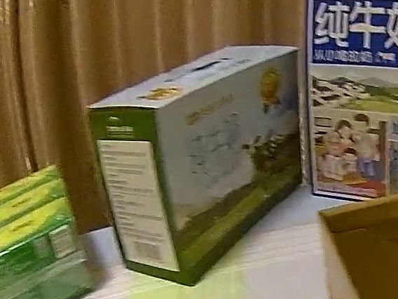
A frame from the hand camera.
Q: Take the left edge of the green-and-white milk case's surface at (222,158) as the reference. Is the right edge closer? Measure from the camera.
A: No
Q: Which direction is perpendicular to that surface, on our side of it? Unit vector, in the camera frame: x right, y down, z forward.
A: x=0.74, y=0.07, z=-0.67
